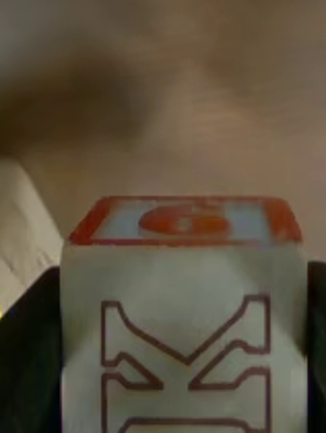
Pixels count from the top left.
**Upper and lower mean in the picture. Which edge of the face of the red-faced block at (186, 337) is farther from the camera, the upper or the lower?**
Lower.

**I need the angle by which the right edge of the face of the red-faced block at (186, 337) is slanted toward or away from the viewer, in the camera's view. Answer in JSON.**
{"direction": "none", "degrees": 0}

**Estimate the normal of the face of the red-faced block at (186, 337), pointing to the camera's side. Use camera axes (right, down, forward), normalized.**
[-0.04, 0.30, -0.95]

